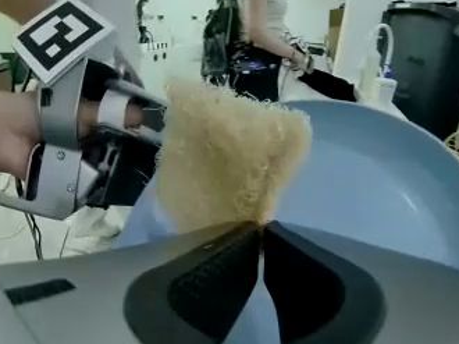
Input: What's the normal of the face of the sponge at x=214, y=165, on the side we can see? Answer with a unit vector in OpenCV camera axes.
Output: (-0.48, 0.41, -0.78)
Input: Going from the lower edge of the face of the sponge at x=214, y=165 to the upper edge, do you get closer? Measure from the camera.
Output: Yes.
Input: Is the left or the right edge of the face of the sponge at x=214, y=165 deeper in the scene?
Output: Left.
